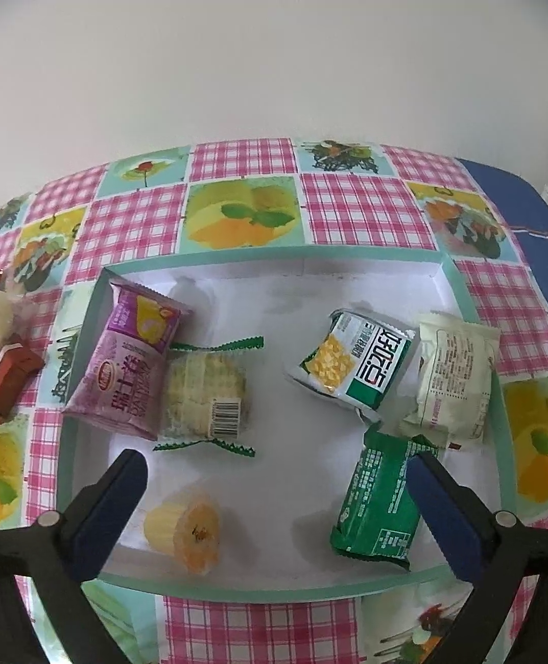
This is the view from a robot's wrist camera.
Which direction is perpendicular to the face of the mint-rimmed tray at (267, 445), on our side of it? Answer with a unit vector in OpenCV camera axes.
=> (-0.03, -0.49, -0.87)
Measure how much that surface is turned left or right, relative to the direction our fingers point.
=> 2 deg left
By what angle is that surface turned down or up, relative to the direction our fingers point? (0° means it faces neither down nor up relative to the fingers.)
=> 39 deg up
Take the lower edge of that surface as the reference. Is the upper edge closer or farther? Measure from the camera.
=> Farther
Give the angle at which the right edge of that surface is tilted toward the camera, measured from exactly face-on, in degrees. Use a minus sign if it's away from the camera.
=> 3
